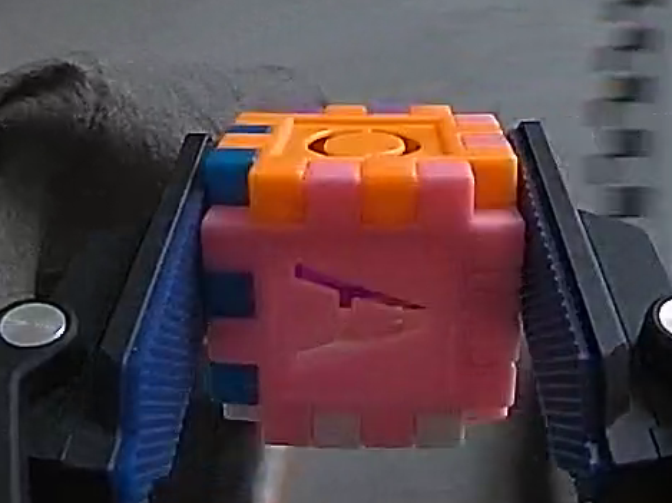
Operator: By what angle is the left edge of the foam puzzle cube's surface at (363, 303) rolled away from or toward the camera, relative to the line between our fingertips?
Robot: away by 6°
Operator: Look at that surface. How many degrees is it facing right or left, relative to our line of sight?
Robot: left by 6°
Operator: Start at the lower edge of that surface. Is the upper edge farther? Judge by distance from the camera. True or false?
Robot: false
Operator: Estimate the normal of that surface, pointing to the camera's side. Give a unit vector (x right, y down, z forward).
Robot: x=-0.13, y=0.33, z=-0.93
